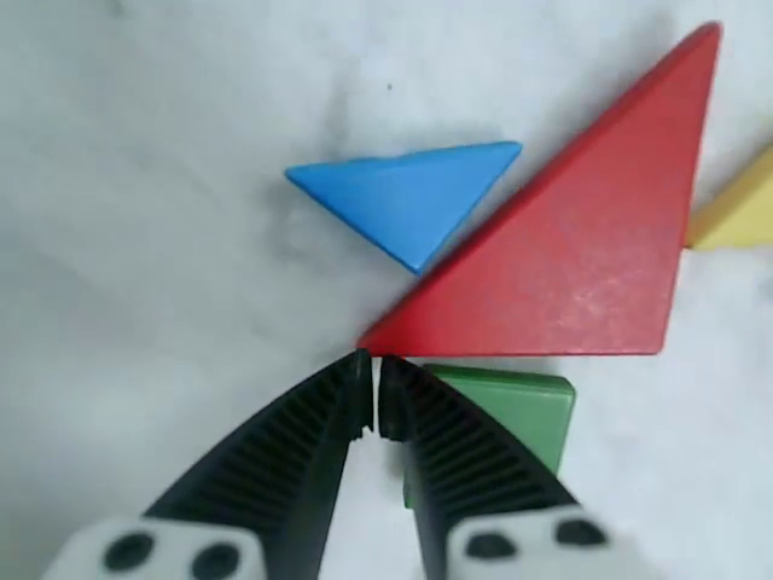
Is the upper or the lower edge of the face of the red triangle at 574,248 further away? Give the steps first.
Normal (right, down, forward): (0.01, 0.30, -0.96)
Result: The lower edge.
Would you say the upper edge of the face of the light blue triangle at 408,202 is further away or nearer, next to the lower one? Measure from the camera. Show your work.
Normal (right, down, forward): (0.13, 0.33, -0.94)
Result: Nearer.
